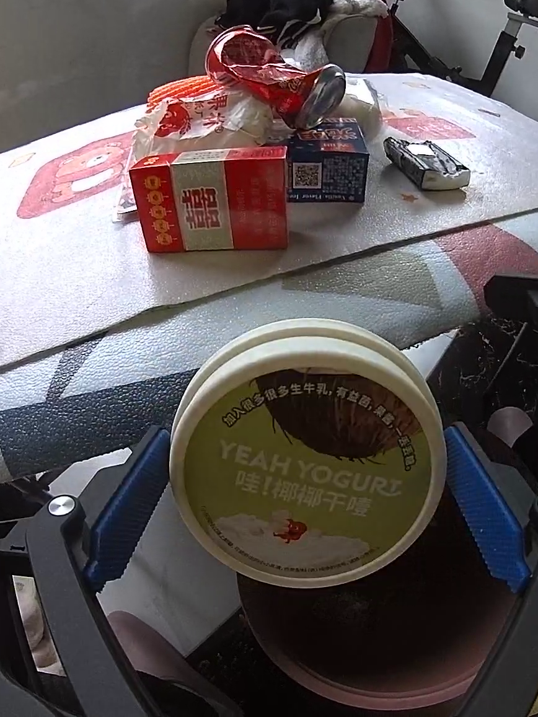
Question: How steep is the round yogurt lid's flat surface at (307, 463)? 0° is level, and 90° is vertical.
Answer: 48°

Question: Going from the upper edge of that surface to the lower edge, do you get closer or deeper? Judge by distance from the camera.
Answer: deeper

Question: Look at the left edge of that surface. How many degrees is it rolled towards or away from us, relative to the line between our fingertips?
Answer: 1° towards us

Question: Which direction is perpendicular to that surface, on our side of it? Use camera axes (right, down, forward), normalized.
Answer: x=-0.06, y=0.20, z=-0.98

